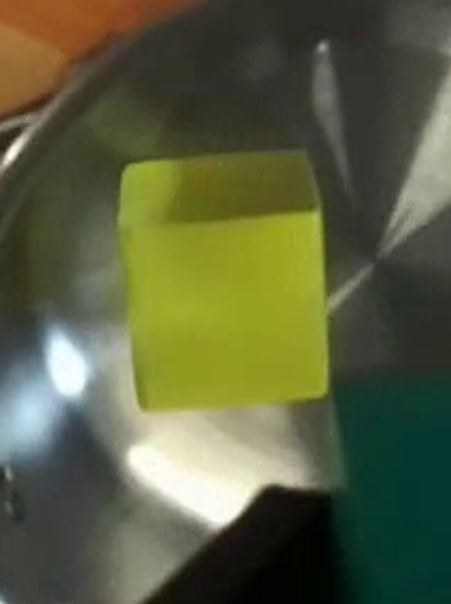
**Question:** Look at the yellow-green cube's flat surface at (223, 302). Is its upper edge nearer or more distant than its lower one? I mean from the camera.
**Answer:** nearer

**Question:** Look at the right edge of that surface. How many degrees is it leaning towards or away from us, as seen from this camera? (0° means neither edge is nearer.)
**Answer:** away from us by 6 degrees

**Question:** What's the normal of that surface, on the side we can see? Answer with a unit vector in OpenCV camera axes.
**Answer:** [0.10, 0.43, -0.90]

